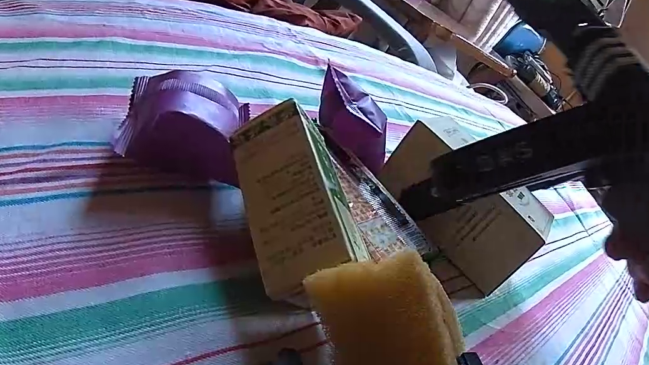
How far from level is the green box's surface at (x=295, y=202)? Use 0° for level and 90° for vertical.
52°
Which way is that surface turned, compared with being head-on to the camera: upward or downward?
Up
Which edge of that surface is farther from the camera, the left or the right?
Left
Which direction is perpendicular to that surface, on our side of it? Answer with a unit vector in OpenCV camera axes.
x=-0.32, y=-0.41, z=-0.85
